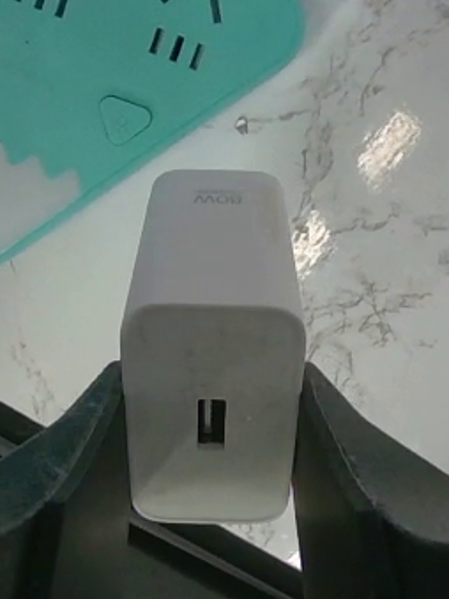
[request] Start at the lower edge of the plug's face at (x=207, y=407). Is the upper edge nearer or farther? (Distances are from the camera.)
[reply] nearer
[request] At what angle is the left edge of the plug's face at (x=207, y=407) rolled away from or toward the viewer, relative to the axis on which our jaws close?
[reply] away from the viewer by 1 degree
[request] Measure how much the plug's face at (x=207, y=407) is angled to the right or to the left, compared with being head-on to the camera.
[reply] to the left by 2 degrees
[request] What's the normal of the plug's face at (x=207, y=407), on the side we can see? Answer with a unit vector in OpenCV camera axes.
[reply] [-0.01, 0.42, -0.91]
